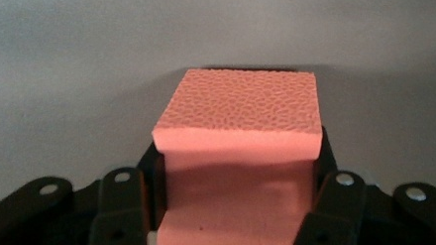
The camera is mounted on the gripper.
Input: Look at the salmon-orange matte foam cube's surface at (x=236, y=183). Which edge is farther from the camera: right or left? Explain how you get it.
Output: Normal (right, down, forward): x=-0.18, y=0.45, z=-0.88
Result: left
